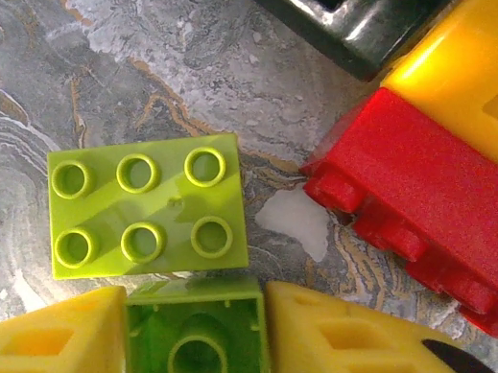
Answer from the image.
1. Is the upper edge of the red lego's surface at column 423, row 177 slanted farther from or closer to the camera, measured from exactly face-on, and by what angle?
Farther by 3 degrees
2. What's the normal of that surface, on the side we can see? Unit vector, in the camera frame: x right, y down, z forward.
x=0.03, y=-0.01, z=-1.00
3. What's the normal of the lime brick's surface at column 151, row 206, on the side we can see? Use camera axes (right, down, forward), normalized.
x=0.04, y=-0.06, z=-1.00
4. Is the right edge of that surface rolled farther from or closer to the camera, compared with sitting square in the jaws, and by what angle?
Closer by 6 degrees
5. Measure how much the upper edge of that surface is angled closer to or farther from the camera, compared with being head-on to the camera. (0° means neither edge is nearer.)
0 degrees
